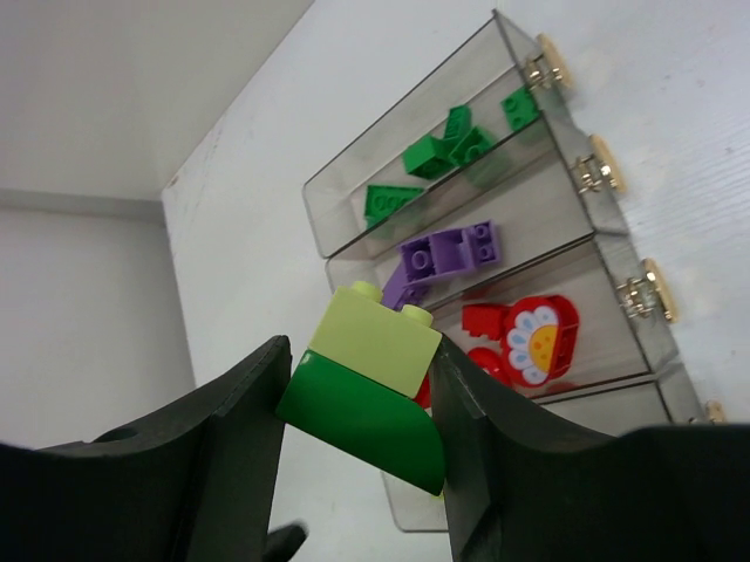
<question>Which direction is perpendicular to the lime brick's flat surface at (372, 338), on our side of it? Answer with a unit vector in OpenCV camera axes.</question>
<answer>(0.08, -0.39, -0.92)</answer>
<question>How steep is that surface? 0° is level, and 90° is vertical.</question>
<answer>53°</answer>
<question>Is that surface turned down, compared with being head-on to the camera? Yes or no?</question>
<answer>No</answer>
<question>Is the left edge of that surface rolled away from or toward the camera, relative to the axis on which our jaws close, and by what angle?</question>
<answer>5° toward</answer>
